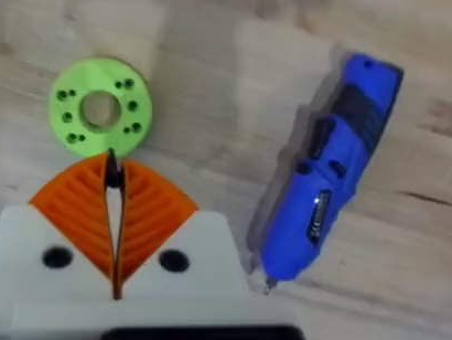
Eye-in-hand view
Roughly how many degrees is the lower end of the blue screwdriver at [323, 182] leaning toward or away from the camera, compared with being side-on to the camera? Away by 12°
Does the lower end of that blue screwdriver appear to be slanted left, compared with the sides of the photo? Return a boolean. True
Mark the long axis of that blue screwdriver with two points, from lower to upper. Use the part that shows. [263, 292] and [388, 61]
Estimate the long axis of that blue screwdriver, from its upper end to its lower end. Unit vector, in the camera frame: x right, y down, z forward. (-0.39, 0.89, 0.26)
